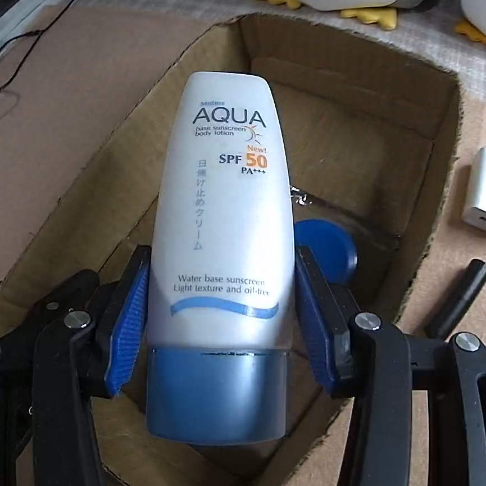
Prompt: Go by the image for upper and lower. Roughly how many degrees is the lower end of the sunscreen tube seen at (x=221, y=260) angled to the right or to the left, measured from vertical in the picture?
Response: 0 deg

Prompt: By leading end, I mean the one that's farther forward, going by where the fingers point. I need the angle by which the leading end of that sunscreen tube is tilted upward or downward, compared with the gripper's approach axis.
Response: 46 deg up

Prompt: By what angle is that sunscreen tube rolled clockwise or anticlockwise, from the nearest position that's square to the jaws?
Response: 0 deg

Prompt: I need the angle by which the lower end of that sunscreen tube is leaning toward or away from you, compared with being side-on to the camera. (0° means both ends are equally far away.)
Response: 18 deg toward

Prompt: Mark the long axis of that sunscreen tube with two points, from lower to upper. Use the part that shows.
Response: (x=221, y=445) and (x=221, y=72)

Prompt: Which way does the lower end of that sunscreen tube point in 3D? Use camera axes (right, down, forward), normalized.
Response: (0.02, 0.96, -0.28)

